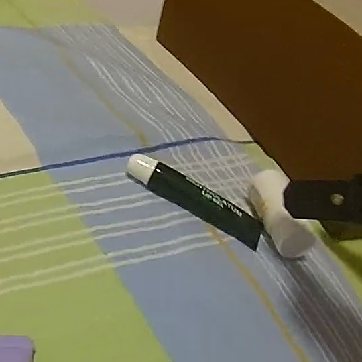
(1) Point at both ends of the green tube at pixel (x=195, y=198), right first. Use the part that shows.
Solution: (x=261, y=239) and (x=127, y=161)
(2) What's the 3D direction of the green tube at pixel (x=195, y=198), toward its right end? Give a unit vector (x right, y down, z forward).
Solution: (0.88, 0.47, 0.01)
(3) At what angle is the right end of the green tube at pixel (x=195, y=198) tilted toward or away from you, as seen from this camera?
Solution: away from me by 3 degrees
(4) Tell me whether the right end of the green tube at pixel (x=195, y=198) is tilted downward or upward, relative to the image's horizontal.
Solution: downward
